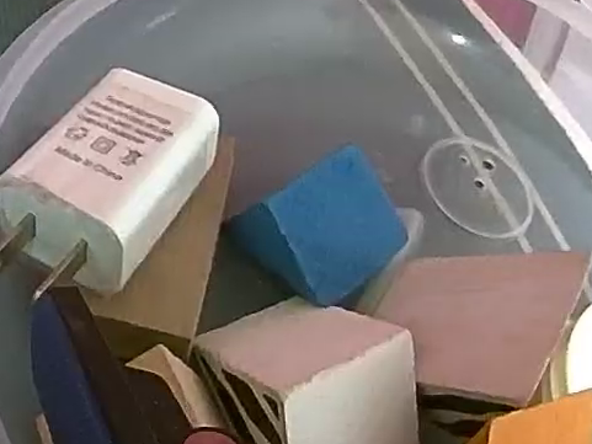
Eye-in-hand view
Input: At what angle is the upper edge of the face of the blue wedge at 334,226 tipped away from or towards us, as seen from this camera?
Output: 14° away from us
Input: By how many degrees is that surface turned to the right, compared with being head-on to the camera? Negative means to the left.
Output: 32
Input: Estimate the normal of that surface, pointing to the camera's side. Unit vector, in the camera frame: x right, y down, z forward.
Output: (0.48, -0.21, -0.85)
